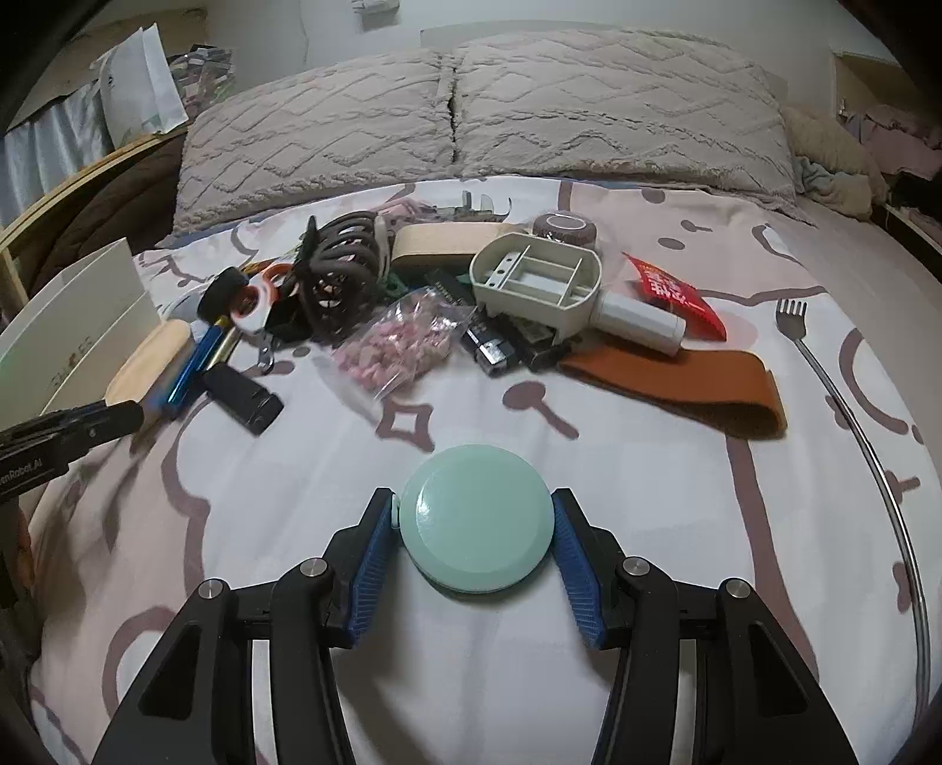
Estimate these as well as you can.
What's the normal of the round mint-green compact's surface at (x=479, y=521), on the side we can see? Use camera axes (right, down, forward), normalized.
[-0.04, -0.55, -0.84]
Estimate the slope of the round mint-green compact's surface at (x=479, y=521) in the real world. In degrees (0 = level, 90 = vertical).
13 degrees
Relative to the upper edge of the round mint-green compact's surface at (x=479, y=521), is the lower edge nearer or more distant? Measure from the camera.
nearer
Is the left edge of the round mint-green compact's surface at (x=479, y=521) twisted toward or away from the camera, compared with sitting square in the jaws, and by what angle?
away by 2 degrees
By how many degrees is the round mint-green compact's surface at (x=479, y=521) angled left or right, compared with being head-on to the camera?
left by 1 degree
